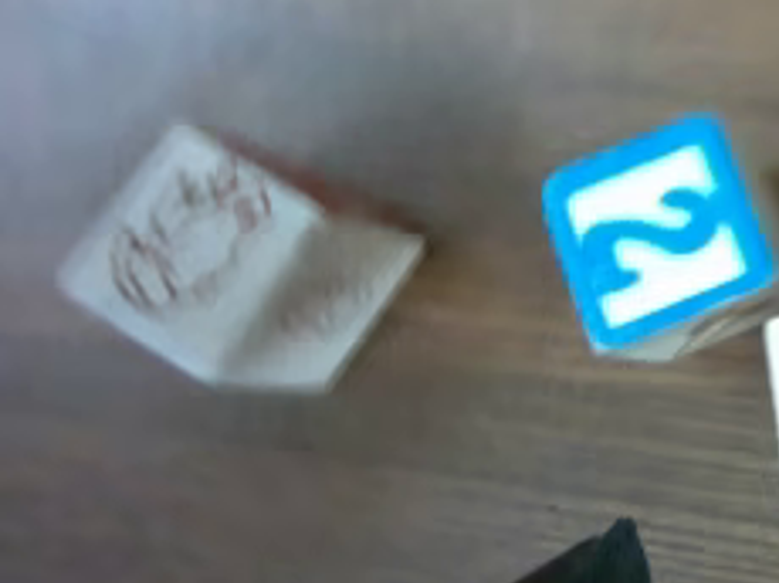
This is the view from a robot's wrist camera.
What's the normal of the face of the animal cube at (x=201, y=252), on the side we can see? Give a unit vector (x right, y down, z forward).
(-0.51, -0.14, -0.85)

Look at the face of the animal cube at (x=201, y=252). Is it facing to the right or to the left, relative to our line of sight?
Left

